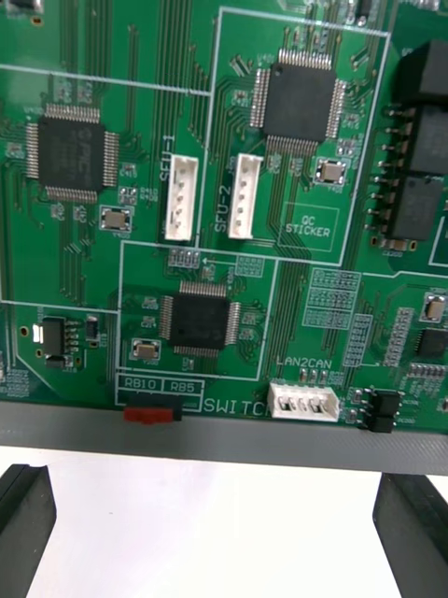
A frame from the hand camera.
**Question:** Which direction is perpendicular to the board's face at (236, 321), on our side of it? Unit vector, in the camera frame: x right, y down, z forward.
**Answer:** [0.05, 0.32, -0.95]

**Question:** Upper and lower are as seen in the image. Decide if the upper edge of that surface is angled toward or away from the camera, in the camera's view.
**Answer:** Toward.

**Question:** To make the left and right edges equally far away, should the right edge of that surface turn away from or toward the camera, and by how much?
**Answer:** Turn it toward the camera by 5 degrees.

